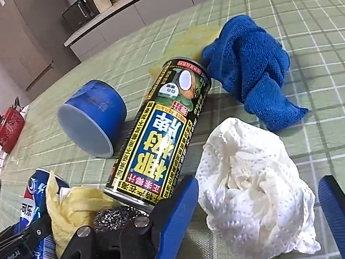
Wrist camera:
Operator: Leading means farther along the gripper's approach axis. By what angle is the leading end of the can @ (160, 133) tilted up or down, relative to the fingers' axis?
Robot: 41 degrees up
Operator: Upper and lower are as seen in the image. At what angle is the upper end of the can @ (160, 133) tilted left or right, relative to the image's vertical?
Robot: 23 degrees right
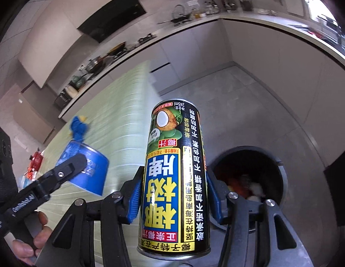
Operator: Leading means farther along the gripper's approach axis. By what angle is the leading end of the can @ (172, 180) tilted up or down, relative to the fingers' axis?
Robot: 41 degrees up
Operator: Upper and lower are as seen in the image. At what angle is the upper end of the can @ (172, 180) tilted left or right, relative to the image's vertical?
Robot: 0 degrees
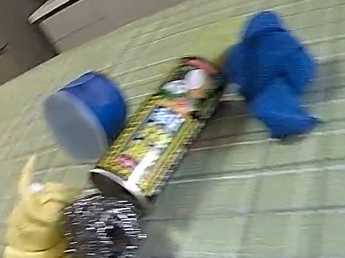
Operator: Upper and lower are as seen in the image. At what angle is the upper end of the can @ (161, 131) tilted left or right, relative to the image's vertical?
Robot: 36 degrees right
